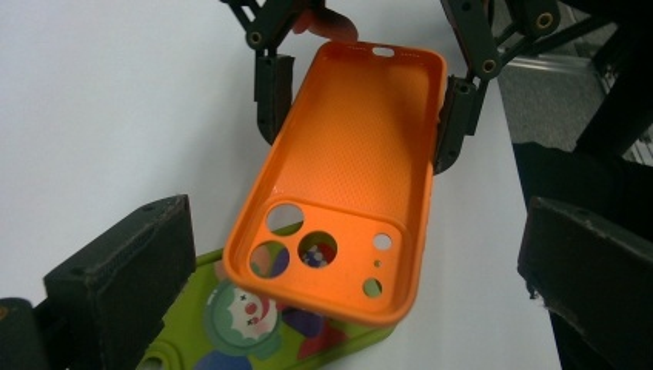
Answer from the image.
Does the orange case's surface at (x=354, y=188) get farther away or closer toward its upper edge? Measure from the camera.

Farther away

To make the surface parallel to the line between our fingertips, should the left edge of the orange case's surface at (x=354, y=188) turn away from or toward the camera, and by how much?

Turn it toward the camera by 3°

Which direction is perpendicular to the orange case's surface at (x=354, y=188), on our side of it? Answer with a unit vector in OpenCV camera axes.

x=-0.05, y=-0.51, z=-0.86

